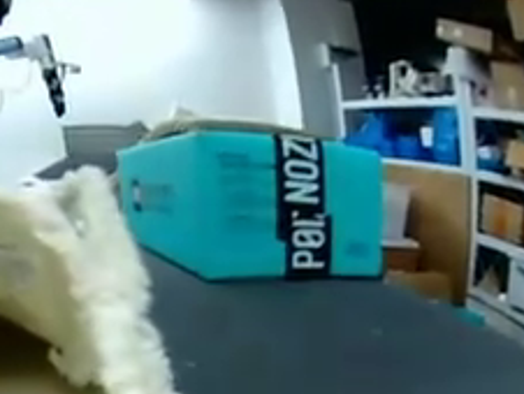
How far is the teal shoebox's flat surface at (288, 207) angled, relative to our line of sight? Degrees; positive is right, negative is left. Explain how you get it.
Normal (right, down, forward): (0.47, 0.06, -0.88)
Result: 31

